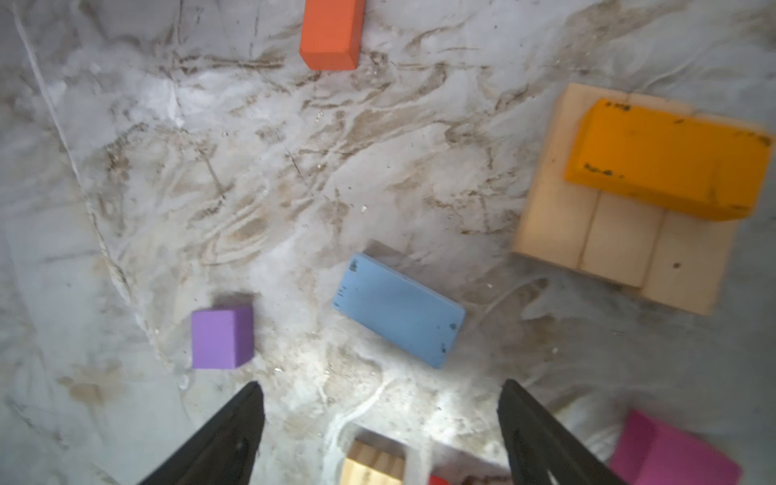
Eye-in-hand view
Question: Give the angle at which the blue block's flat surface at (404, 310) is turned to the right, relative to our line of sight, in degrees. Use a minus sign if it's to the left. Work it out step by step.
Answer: Normal (right, down, forward): x=-0.19, y=-0.05, z=-0.98
Result: -8

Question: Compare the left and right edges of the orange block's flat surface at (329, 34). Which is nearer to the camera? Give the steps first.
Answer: Normal (right, down, forward): x=-0.18, y=-0.04, z=-0.98
Result: the right edge

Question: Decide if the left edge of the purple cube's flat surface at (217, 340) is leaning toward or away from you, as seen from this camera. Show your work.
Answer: Normal (right, down, forward): x=-0.17, y=-0.06, z=-0.98
Result: away from me

